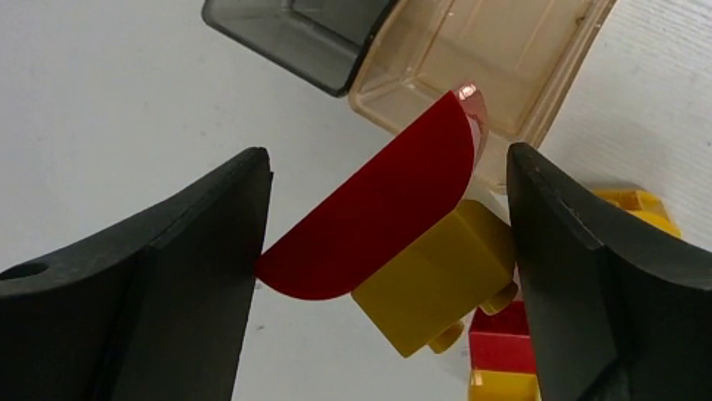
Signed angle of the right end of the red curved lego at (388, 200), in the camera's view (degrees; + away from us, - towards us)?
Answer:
-22
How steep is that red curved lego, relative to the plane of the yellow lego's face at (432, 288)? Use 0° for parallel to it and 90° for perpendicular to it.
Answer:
0°.
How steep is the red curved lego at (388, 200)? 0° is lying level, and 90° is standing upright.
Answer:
5°.
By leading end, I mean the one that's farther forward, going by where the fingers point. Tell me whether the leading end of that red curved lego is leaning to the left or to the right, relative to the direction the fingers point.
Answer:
To the right.
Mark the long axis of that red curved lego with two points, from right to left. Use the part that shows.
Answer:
(490, 105) and (278, 302)
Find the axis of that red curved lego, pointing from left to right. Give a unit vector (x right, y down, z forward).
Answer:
(0.67, -0.63, -0.39)
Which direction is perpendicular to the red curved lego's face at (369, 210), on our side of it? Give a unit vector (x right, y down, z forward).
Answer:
(-0.25, 0.30, -0.92)
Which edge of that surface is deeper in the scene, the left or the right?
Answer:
The left edge.
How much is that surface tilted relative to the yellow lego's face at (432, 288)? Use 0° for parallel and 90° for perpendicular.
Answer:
3°.
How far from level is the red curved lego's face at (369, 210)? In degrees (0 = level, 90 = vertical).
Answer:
6°.
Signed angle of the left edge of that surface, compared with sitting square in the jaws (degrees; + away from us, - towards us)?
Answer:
9
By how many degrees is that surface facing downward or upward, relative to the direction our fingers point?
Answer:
44° upward.
